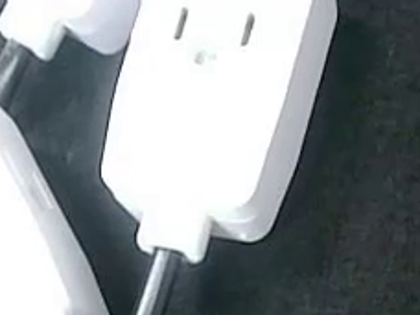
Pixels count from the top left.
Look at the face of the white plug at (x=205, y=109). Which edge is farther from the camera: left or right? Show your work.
Normal (right, down, forward): x=-0.26, y=-0.38, z=-0.89
Result: Left
